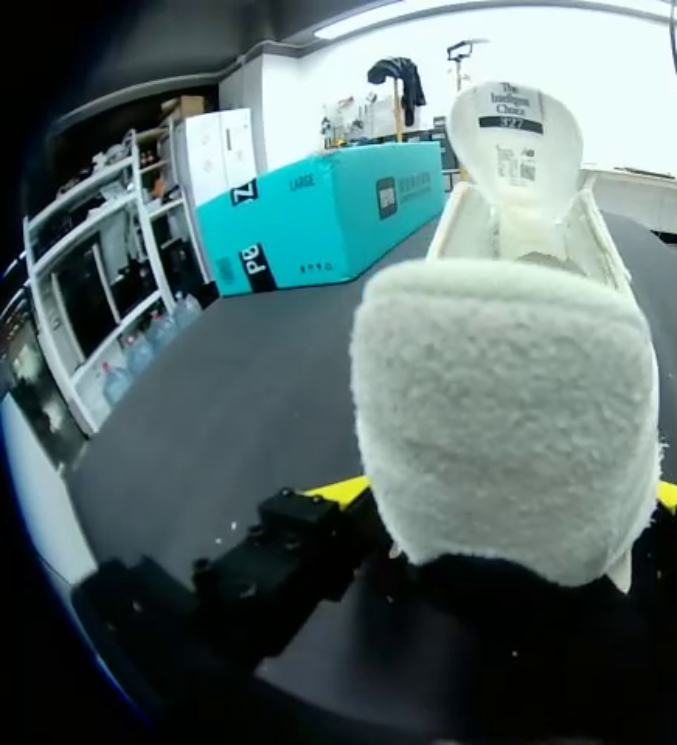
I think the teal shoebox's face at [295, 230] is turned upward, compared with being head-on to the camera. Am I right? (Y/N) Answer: N
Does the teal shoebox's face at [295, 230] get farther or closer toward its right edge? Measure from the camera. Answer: Closer.
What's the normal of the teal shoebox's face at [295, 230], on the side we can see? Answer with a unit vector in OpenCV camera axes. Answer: (-0.45, 0.65, -0.61)
